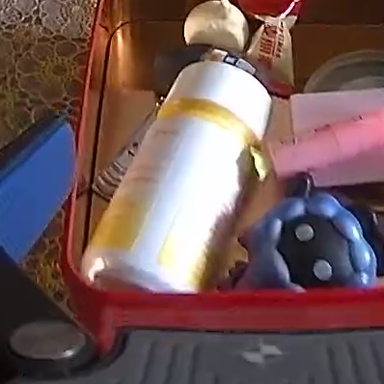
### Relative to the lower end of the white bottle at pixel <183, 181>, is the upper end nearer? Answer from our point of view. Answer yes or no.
no

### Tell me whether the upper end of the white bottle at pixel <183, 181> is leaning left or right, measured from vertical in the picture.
right

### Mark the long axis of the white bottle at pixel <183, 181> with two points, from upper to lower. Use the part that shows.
<236, 59> and <130, 302>

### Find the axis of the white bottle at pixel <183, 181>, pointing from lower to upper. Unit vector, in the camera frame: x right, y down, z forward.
(0.33, -0.80, 0.51)

